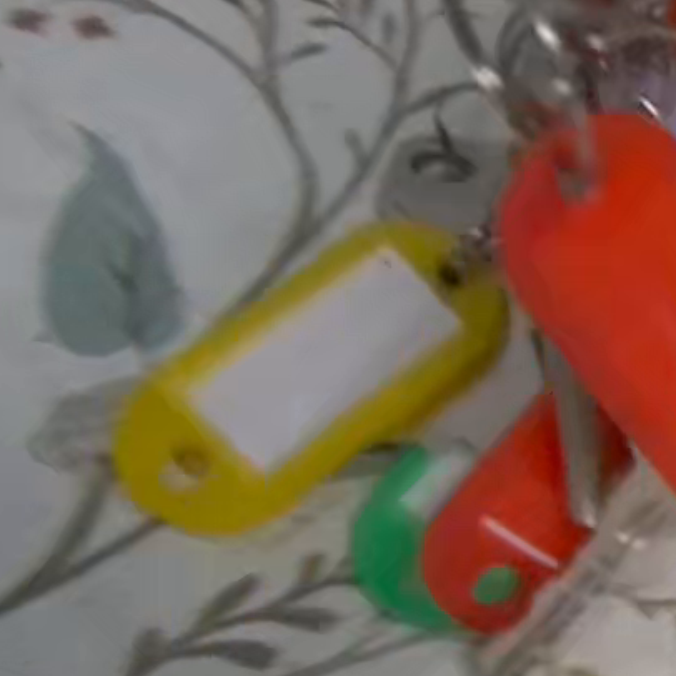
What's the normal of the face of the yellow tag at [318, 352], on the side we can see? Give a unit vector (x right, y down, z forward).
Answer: [-0.24, -0.51, -0.83]
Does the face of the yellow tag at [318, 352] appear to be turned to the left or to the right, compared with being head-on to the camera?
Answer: Left.
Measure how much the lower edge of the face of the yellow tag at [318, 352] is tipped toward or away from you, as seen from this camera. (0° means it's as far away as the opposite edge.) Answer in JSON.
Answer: {"direction": "toward", "degrees": 31}
